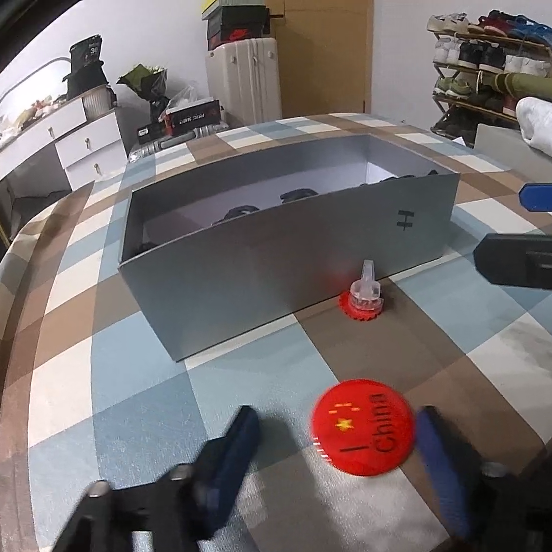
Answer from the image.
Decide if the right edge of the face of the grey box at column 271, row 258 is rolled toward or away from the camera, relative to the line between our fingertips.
away
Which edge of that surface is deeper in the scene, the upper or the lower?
the lower edge
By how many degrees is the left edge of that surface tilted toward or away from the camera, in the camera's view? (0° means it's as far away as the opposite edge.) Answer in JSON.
{"direction": "toward", "degrees": 23}
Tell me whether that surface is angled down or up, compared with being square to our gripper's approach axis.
down
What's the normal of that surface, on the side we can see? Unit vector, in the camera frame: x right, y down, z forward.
x=0.36, y=0.54, z=-0.76
